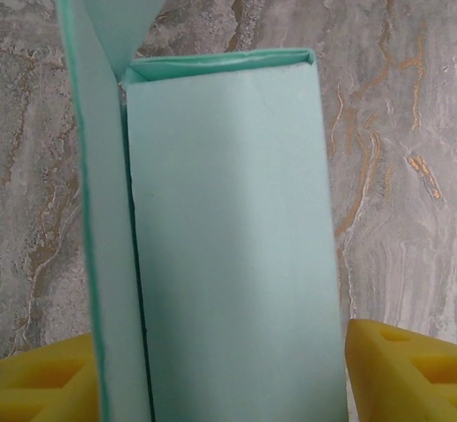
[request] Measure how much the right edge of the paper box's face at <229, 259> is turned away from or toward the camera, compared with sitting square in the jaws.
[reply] 2° away from the camera
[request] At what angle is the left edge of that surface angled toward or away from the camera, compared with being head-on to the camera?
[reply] 1° away from the camera
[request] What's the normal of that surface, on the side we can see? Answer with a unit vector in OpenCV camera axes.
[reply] (-0.02, 0.00, -1.00)
